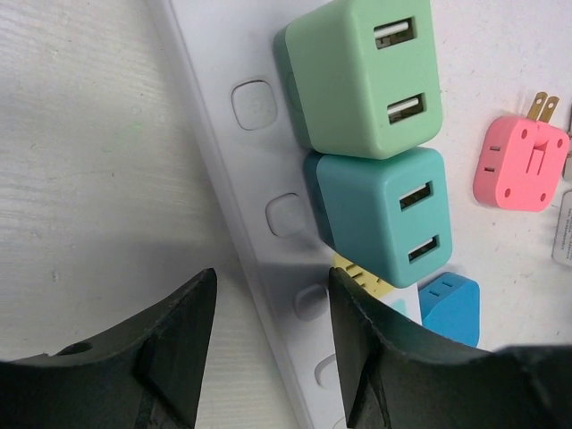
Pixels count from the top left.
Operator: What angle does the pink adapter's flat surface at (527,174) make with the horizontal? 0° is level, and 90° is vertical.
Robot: 0°
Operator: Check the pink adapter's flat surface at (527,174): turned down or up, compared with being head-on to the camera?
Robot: down
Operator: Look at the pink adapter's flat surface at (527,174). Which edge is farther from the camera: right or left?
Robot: right
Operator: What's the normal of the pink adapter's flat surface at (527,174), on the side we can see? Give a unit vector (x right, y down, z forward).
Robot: x=0.41, y=0.25, z=-0.88
